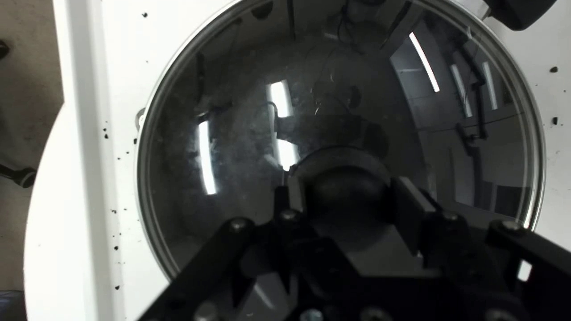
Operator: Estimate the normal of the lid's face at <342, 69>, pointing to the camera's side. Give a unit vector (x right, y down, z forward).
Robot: (-0.01, 0.12, -0.99)
